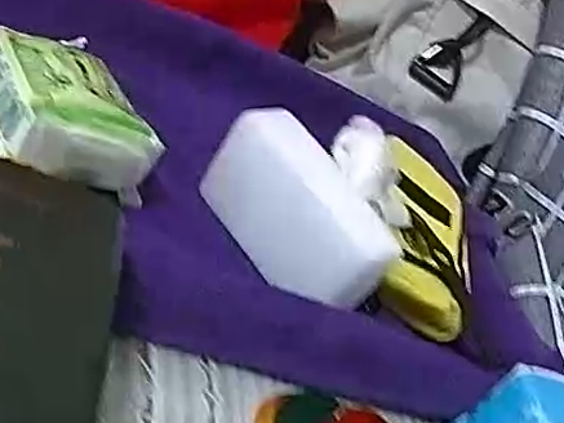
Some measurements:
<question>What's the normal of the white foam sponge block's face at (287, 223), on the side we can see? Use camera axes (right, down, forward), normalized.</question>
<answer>x=-0.61, y=0.07, z=-0.79</answer>
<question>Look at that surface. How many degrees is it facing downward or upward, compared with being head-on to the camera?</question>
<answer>down by 6°</answer>
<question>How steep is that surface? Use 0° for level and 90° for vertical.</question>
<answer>89°</answer>
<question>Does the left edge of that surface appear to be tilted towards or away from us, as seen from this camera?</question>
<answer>away</answer>
